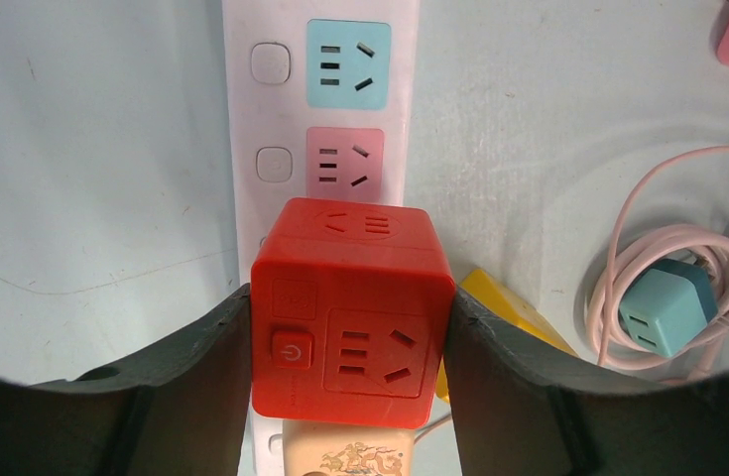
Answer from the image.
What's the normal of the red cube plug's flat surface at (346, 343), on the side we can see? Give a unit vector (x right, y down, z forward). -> (0.04, 0.31, -0.95)
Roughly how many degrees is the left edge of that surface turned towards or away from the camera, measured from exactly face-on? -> 0 degrees
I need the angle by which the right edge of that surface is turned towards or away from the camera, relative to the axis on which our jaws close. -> 2 degrees away
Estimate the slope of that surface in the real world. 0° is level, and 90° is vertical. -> 6 degrees
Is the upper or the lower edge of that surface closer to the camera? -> upper
